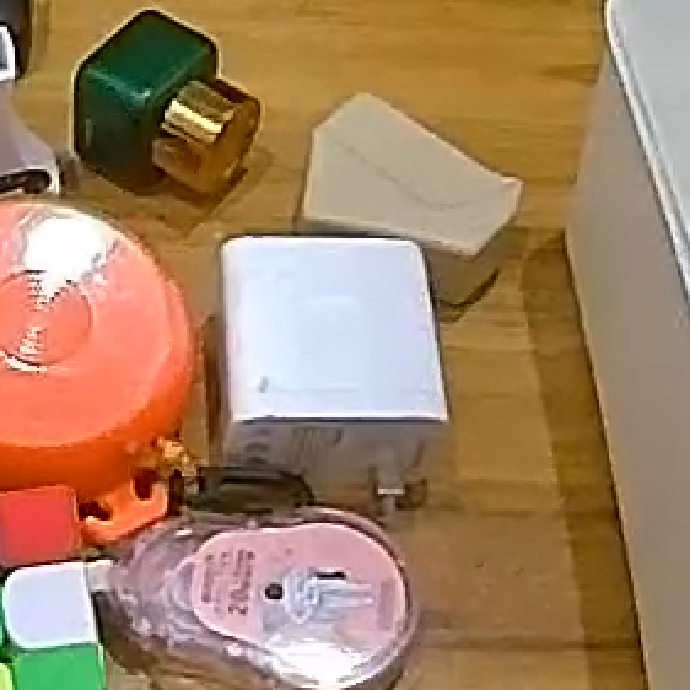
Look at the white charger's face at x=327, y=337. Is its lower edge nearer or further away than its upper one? Nearer
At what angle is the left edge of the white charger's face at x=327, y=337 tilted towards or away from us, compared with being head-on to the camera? Towards by 10°
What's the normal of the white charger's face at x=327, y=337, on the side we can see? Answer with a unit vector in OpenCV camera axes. x=0.15, y=-0.58, z=-0.80
